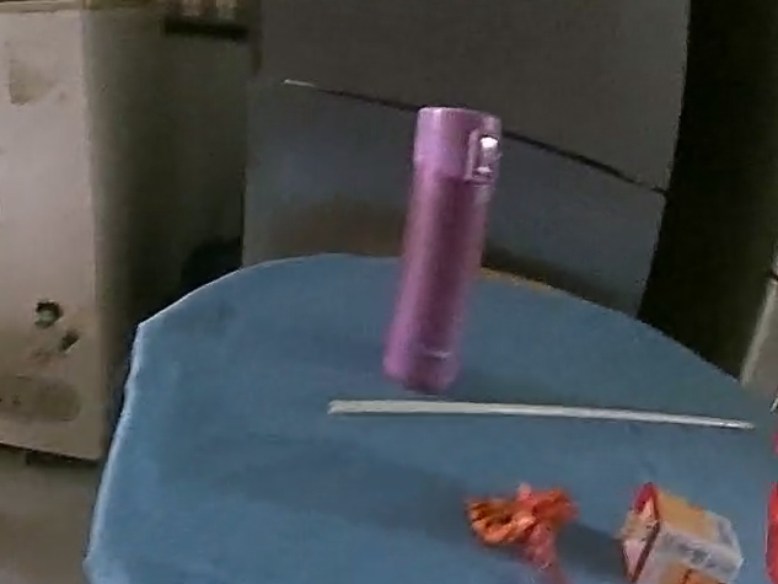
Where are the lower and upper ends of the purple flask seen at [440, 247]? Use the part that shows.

[413, 389] and [457, 104]

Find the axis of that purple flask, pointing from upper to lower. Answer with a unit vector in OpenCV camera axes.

(-0.19, 0.91, 0.37)

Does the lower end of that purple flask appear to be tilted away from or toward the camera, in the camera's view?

Away from the camera

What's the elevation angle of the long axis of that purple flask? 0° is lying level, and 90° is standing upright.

88°

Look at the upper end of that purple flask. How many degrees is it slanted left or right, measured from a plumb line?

Left by 1°

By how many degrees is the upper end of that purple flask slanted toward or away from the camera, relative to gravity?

Toward the camera by 2°

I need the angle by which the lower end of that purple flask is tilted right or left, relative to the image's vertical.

Left by 9°

